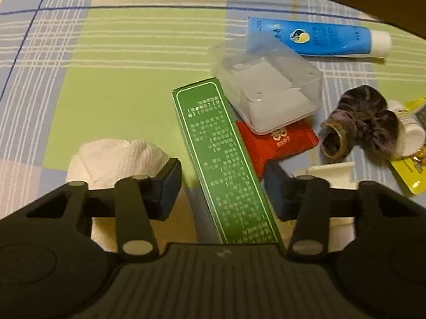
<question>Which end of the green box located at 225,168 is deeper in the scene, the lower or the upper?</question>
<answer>Upper.</answer>
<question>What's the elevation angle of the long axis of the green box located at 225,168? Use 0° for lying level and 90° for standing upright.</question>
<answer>2 degrees.</answer>
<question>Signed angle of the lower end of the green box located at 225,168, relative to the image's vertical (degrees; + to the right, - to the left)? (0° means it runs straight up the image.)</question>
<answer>22</answer>
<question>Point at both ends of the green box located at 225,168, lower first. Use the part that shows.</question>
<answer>260,252 and 191,83</answer>
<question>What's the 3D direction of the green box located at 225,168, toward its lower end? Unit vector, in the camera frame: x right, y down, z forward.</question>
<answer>(0.35, 0.91, -0.22)</answer>
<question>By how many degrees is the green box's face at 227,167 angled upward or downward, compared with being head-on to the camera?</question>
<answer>Up by 12 degrees.</answer>
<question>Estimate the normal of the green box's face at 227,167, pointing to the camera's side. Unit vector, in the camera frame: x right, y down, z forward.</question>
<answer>(-0.01, -0.24, -0.97)</answer>
